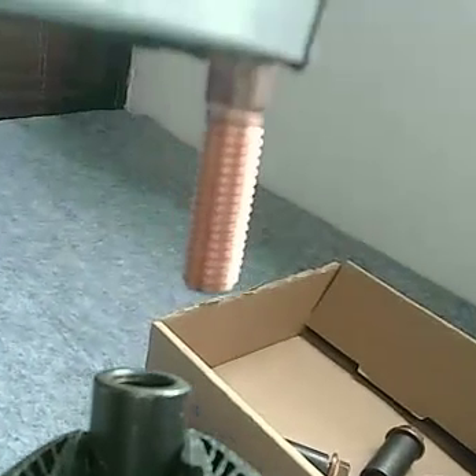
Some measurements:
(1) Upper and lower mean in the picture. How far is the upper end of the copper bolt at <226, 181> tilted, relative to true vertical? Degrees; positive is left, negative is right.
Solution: 3
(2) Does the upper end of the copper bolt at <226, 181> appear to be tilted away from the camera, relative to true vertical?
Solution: yep
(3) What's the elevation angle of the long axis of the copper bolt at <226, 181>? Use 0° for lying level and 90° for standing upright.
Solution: 65°
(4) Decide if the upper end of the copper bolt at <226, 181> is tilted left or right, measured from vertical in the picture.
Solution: right
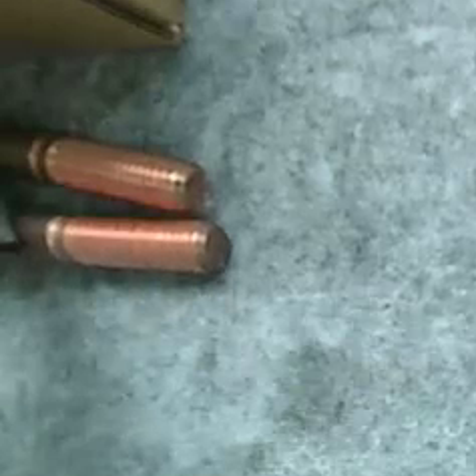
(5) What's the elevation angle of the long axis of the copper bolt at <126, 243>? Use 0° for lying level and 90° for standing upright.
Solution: 4°
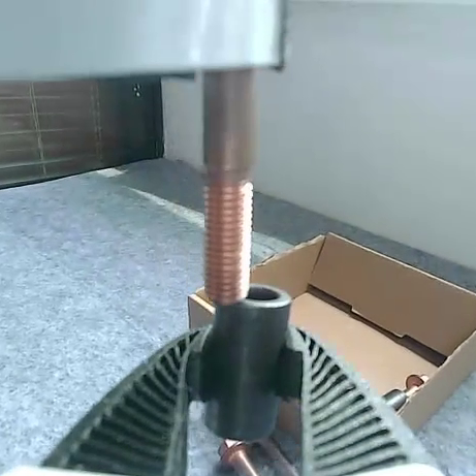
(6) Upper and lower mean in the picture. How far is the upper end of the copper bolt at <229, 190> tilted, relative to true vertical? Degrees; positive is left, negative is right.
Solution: -1
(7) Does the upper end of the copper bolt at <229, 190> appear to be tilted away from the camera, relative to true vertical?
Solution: yep
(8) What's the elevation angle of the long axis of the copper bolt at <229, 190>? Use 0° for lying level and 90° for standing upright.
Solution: 74°
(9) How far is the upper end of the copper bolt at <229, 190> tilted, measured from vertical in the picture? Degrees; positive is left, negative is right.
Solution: -1
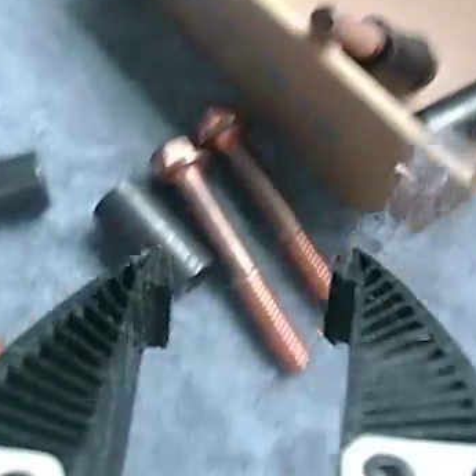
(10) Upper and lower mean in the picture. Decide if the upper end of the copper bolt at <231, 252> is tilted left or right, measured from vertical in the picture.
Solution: left
